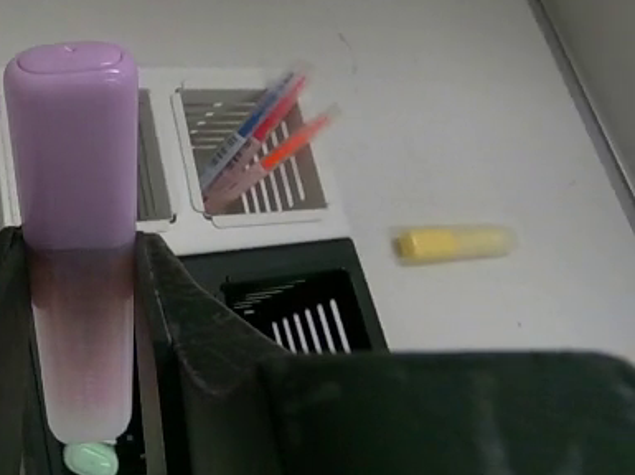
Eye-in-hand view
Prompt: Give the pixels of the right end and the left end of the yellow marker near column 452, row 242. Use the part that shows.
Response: column 515, row 238 and column 393, row 246

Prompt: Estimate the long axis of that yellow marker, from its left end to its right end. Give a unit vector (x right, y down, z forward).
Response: [0.79, -0.05, 0.61]

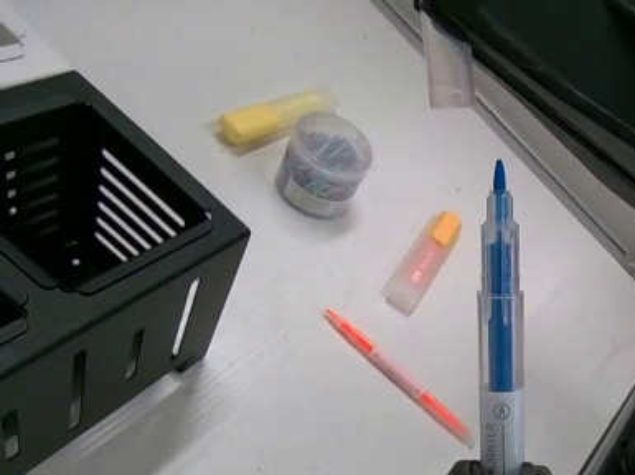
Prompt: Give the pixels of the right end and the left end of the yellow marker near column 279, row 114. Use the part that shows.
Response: column 334, row 94 and column 222, row 134

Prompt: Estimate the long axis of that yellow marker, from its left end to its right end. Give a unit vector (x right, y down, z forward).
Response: [0.62, -0.40, 0.67]

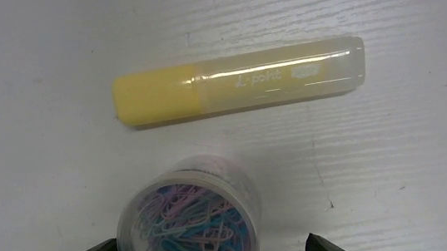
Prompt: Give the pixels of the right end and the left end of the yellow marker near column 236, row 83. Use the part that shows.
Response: column 364, row 58 and column 115, row 108

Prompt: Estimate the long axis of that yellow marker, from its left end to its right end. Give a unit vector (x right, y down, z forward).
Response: [0.98, -0.18, -0.03]

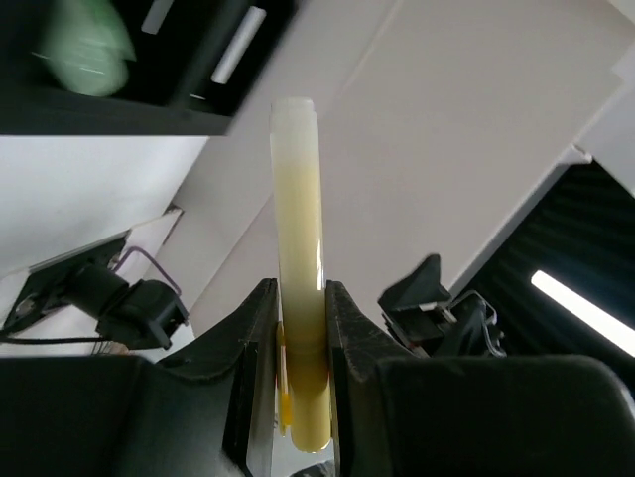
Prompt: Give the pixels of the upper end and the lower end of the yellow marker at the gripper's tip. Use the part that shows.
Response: column 294, row 98 and column 311, row 452

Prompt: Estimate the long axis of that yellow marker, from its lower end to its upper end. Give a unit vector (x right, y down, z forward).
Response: [-0.04, -0.98, -0.19]

